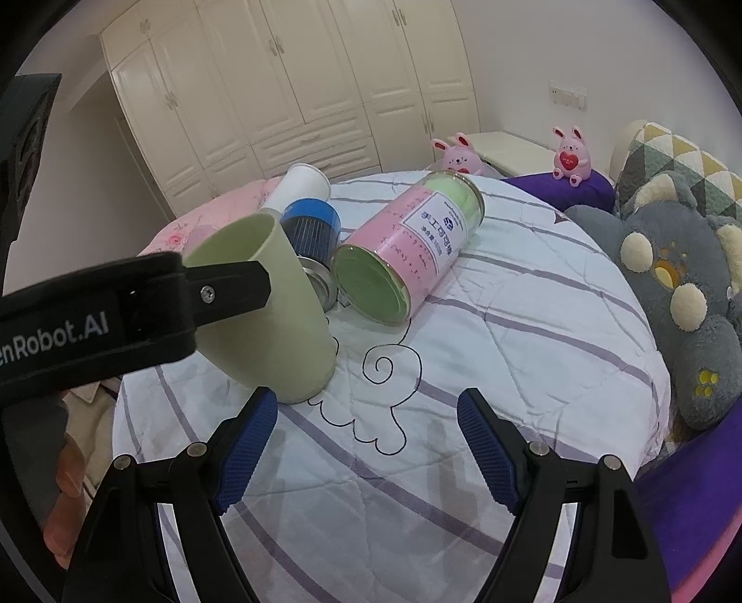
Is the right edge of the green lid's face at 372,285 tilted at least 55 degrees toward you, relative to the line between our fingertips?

no

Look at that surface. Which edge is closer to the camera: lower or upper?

upper

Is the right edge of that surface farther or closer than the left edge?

closer

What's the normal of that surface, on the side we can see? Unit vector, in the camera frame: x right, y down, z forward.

x=-0.61, y=0.61, z=-0.51

